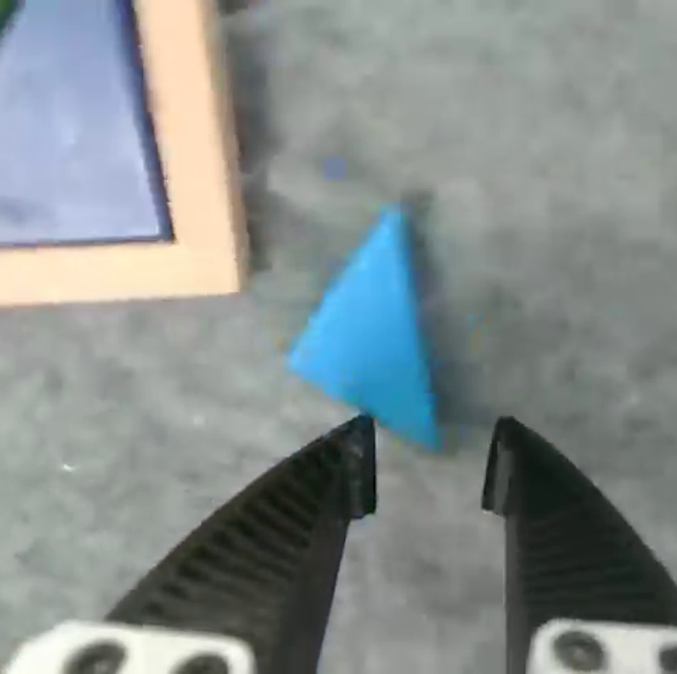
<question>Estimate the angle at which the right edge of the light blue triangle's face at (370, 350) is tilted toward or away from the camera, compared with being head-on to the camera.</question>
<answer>Toward by 4°.</answer>
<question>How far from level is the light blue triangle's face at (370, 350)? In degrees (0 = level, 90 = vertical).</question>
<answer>2°.</answer>
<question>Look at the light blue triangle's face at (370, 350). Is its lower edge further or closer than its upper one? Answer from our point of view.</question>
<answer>Further.</answer>
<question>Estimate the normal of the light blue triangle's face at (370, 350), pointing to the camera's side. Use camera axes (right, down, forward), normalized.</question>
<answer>(-0.11, 0.42, -0.90)</answer>
